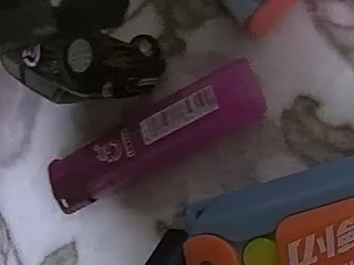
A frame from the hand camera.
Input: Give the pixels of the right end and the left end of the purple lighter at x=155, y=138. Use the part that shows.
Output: x=260, y=84 and x=53, y=194
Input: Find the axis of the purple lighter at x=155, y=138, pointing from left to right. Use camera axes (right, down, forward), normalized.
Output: [0.85, -0.44, -0.30]
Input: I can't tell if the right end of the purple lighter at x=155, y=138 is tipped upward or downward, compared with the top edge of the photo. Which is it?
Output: up
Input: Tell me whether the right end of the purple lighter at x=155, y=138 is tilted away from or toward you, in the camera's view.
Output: toward
